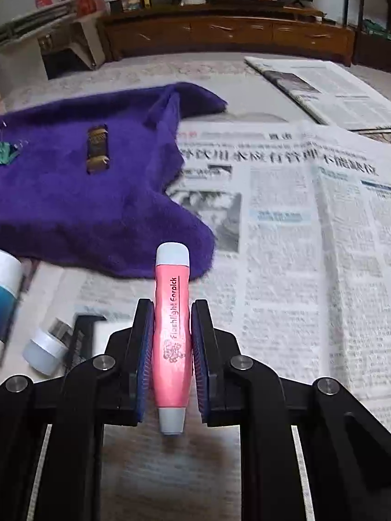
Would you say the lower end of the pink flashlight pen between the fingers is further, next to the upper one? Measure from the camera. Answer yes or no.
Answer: No.
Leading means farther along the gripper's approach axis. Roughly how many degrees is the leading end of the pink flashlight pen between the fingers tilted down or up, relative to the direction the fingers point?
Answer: Up by 45°.
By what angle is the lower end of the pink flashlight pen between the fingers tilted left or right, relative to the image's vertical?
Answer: Left by 1°.
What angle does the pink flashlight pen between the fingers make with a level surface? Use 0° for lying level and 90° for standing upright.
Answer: 7°.
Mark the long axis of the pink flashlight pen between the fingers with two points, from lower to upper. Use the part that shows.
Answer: [171, 435] and [173, 242]
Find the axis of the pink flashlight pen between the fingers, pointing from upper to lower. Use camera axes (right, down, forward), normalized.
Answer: x=0.03, y=0.90, z=-0.43
